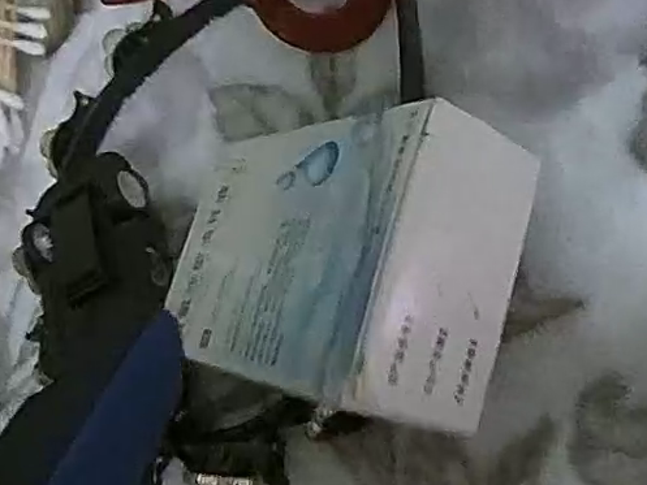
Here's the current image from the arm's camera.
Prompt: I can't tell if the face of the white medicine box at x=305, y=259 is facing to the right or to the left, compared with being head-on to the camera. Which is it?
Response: to the left

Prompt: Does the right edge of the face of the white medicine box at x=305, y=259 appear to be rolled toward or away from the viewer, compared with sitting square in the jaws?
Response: toward the viewer

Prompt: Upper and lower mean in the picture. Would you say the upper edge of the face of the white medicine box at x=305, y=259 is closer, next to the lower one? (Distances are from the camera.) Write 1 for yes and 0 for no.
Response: 0

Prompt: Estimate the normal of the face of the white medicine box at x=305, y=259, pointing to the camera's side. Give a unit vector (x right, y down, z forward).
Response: x=-0.79, y=-0.32, z=-0.53

